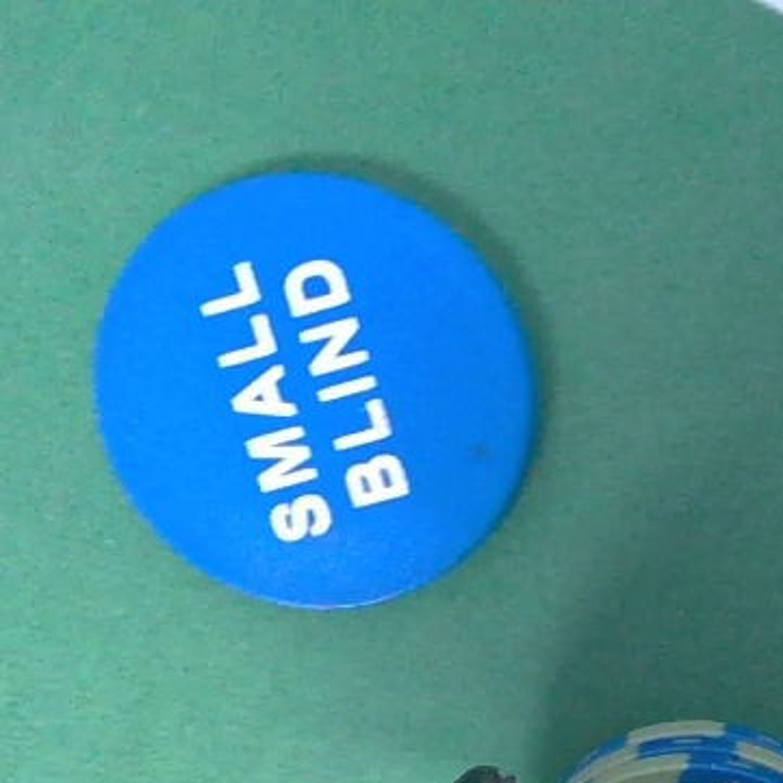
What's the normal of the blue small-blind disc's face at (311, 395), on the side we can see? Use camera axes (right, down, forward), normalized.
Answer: (-0.30, -0.01, -0.95)
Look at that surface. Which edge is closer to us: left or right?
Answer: right
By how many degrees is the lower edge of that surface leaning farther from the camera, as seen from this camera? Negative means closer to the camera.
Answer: 0
